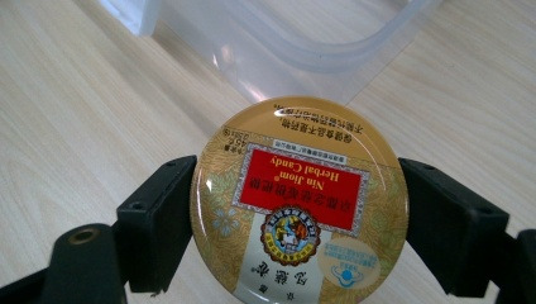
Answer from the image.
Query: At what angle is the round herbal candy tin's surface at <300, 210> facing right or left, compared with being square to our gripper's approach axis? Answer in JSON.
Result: {"direction": "none", "degrees": 0}
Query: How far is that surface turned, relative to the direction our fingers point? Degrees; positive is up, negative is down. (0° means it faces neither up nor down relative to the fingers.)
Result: 30
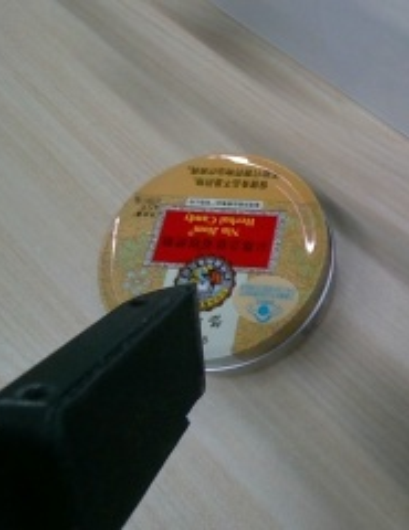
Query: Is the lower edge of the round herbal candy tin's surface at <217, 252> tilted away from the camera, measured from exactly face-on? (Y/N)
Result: N
